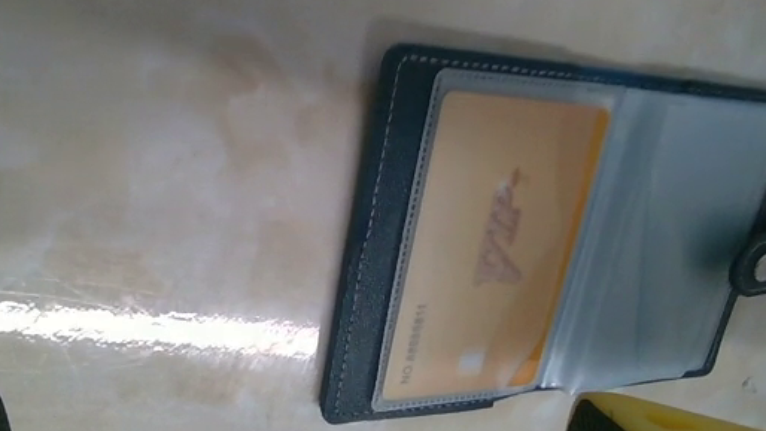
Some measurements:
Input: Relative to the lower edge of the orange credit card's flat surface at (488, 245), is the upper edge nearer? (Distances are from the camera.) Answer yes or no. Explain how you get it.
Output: Normal (right, down, forward): [0.45, 0.31, -0.84]
Result: yes
